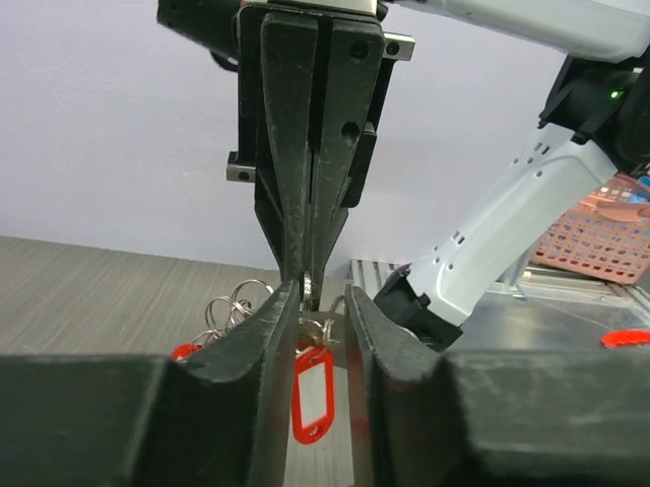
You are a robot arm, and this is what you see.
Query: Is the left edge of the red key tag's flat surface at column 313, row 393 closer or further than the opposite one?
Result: closer
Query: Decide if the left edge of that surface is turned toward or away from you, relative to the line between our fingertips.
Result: toward
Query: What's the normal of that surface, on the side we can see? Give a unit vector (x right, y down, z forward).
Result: x=0.32, y=-0.43, z=-0.84
